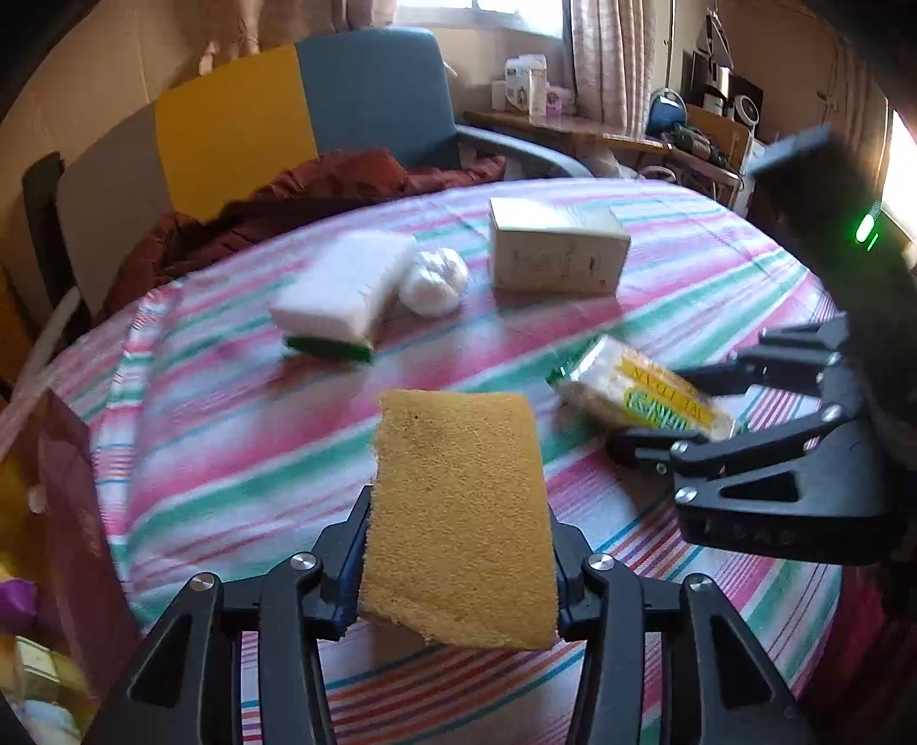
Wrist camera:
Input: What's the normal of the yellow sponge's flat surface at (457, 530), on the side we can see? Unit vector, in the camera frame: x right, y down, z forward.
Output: x=-0.01, y=-0.72, z=-0.69
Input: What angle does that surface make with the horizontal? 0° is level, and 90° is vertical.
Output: 3 degrees
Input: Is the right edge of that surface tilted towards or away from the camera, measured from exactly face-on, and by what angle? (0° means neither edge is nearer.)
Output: towards by 1 degree
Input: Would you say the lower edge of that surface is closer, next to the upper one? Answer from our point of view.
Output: yes
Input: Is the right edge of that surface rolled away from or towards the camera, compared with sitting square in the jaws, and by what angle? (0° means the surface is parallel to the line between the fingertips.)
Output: towards by 2 degrees
